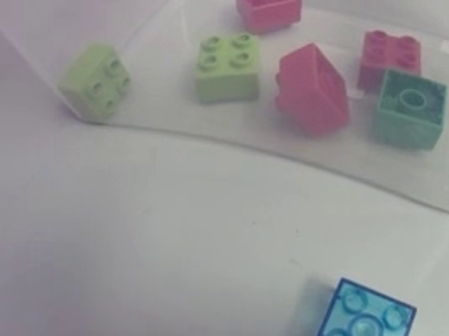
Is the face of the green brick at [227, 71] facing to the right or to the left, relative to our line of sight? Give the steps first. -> Normal (right, down, forward): x=-0.35, y=0.86, z=-0.36
Result: left
